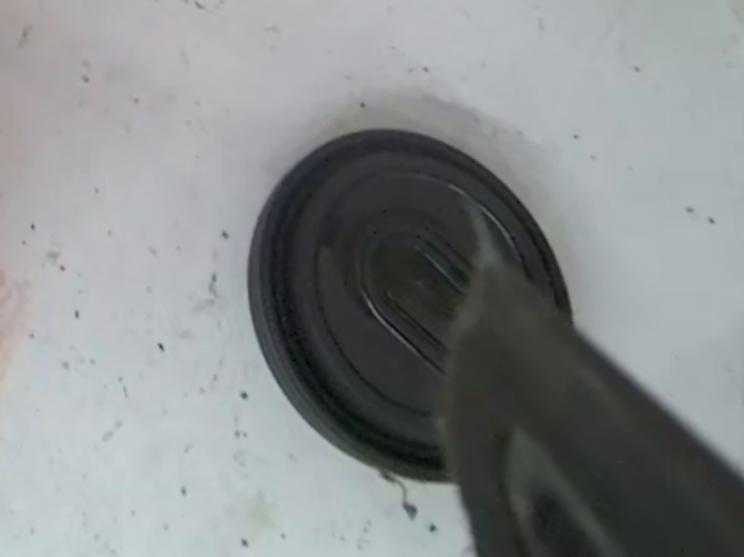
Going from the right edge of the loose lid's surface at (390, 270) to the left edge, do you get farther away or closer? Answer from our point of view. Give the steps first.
Normal (right, down, forward): (0.21, -0.13, -0.97)
Result: closer
